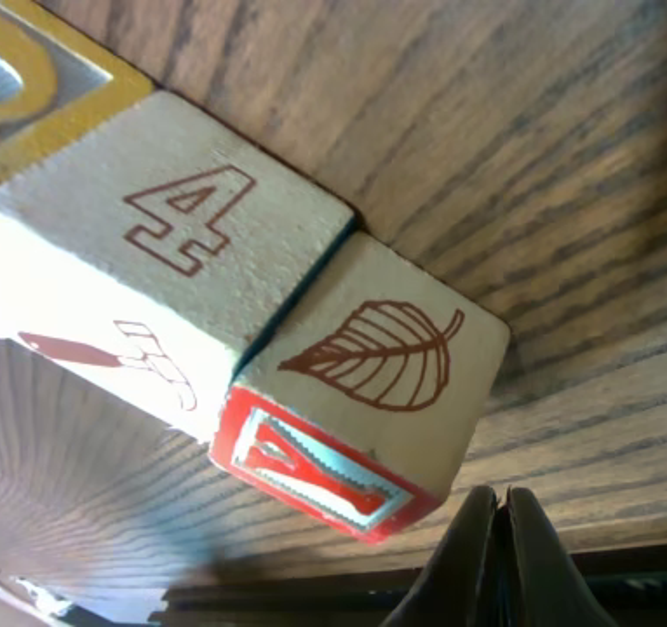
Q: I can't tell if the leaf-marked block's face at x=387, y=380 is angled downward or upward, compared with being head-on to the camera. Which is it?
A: upward
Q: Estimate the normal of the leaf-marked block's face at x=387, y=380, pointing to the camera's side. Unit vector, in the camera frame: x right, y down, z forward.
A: x=0.17, y=-0.45, z=-0.87
